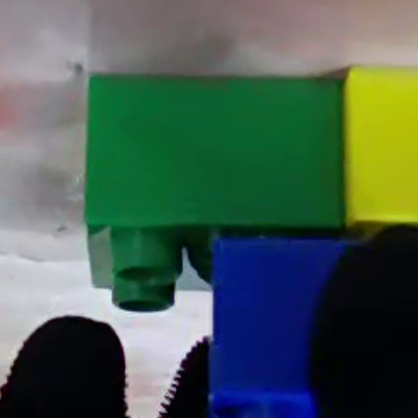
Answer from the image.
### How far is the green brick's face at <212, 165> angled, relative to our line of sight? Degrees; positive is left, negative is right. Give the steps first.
Normal (right, down, forward): x=0.06, y=-0.23, z=-0.97
Result: -4

